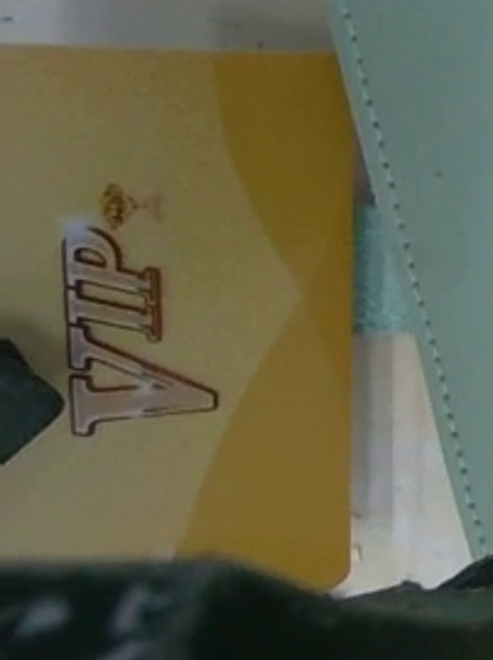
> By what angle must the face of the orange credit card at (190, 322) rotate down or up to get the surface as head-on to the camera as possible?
turn it 15 deg up
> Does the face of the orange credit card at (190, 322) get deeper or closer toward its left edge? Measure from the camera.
closer
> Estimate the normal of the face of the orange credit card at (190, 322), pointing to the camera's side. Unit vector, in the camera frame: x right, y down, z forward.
(0.42, 0.24, -0.88)
